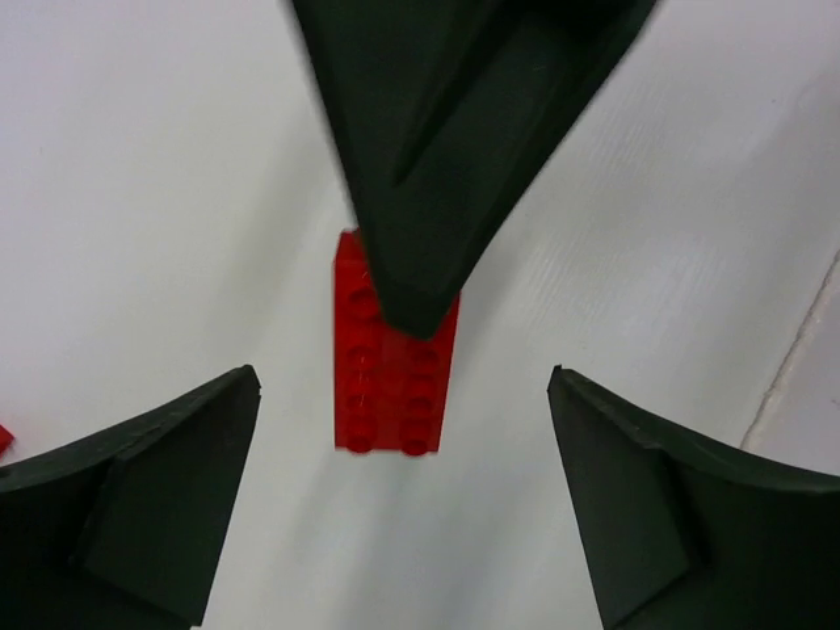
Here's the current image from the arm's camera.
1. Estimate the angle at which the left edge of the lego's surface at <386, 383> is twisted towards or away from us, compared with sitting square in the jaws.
1° away from us
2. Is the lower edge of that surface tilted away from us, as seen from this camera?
Yes
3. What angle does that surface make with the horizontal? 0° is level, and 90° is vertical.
24°
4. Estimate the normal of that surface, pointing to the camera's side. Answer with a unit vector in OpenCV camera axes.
(-0.02, 0.42, -0.91)
